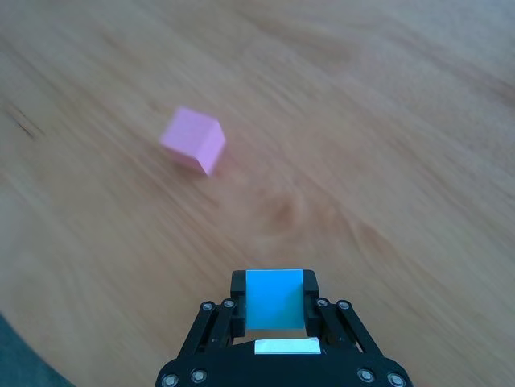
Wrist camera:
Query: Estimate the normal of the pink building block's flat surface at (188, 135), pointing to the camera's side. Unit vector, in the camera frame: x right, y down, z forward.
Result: [-0.07, -0.29, -0.95]
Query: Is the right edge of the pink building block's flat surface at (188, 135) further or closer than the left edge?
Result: closer
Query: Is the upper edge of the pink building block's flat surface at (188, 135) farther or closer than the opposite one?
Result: farther
